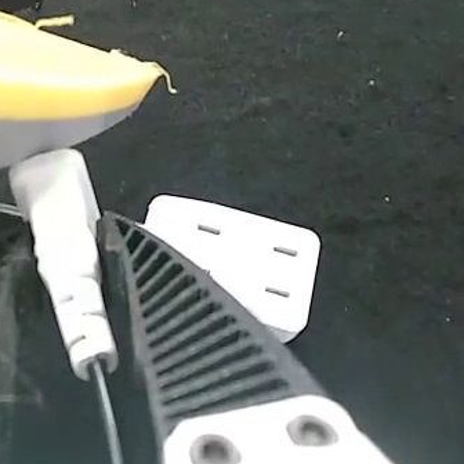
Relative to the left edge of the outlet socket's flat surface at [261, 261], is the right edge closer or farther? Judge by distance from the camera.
farther
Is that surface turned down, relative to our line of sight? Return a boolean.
false
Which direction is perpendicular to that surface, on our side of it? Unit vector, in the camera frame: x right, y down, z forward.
x=0.17, y=-0.37, z=-0.91
